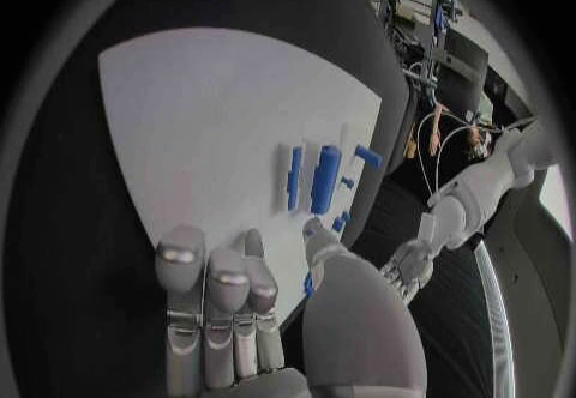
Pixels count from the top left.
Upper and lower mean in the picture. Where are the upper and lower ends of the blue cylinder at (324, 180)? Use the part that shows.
(333, 146) and (316, 214)
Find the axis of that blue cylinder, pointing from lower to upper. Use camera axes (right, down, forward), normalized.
[0.16, -0.86, -0.48]
